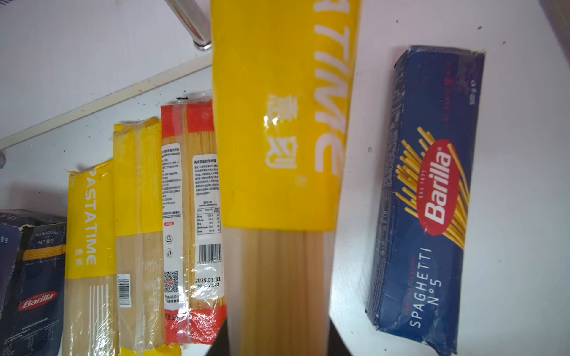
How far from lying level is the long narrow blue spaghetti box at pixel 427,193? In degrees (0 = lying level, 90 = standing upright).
0 degrees
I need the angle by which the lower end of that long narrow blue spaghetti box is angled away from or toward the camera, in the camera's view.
7 degrees toward the camera
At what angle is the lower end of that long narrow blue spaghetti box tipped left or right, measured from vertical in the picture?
6 degrees left
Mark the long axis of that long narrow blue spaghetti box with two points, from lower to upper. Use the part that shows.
409,345 and 444,38
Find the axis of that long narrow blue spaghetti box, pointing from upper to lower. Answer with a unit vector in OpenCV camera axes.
(-0.16, 0.98, -0.07)
